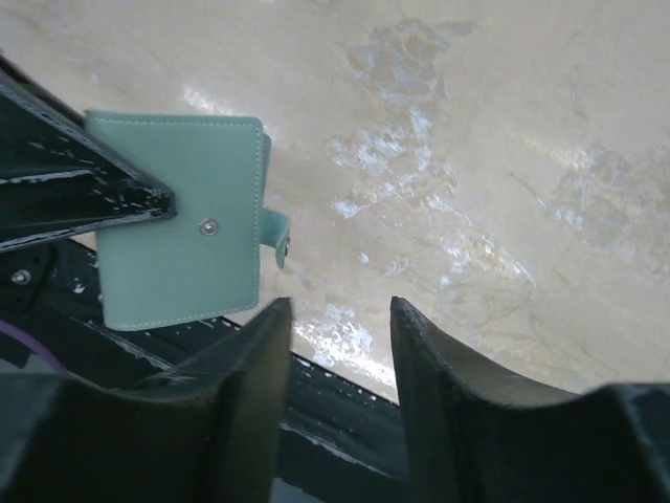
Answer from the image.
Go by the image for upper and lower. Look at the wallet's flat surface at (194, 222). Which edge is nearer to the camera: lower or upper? upper
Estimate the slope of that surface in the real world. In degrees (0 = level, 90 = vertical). 34°
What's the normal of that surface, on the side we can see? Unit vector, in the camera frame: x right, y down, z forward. x=0.40, y=0.39, z=-0.83
